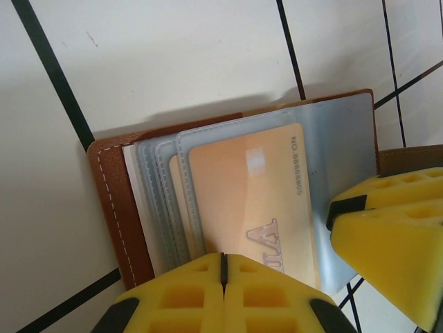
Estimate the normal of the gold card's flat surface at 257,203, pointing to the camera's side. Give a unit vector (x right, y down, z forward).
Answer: (0.53, 0.06, -0.84)
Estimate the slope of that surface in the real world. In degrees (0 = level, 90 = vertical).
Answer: 3 deg
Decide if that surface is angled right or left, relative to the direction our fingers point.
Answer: right
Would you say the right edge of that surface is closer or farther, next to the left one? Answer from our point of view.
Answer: farther
